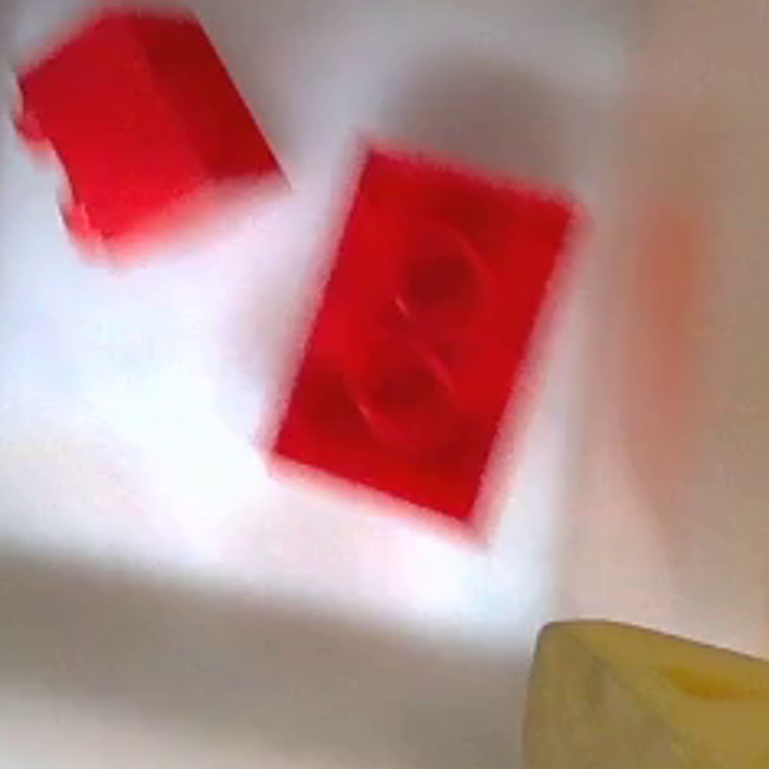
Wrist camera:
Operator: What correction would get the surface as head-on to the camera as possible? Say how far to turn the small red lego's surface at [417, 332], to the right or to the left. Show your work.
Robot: Normal (right, down, forward): [-0.11, 0.12, -0.99]
Result: Turn it right by 5 degrees.
